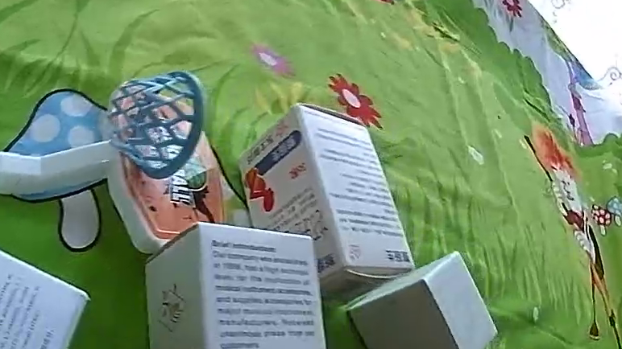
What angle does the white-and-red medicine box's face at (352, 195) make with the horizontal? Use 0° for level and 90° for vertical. 3 degrees
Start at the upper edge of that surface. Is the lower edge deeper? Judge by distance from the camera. no
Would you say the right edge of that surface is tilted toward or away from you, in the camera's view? away
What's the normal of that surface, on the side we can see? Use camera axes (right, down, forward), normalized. (0.63, -0.50, -0.59)
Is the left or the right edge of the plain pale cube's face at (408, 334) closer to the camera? right
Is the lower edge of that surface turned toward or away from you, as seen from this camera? away
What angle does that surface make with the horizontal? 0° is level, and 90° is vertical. 90 degrees
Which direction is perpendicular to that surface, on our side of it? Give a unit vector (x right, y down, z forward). (-0.61, 0.24, -0.75)
